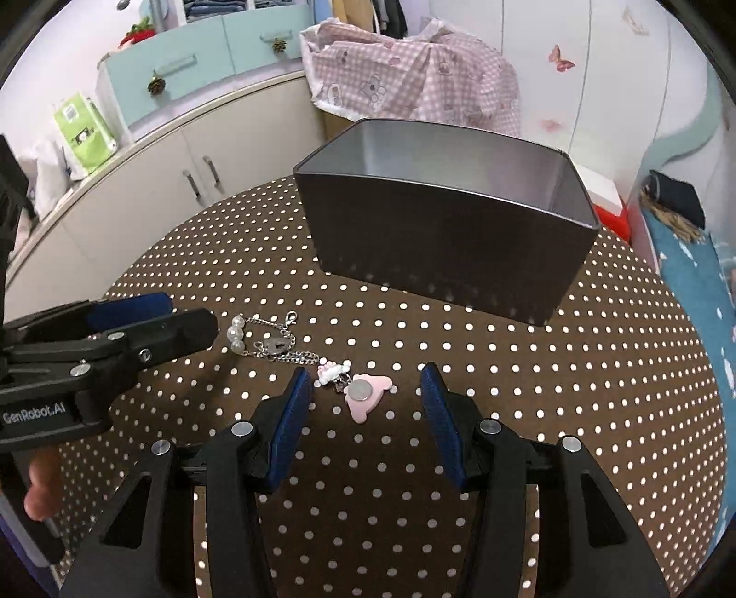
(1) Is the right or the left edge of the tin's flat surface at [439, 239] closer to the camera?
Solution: the right edge
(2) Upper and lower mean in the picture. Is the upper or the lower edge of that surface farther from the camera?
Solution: the lower edge
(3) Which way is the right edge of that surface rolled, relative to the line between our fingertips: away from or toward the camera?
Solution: toward the camera
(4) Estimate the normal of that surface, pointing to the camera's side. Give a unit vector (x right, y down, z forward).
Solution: (-0.37, 0.75, -0.55)
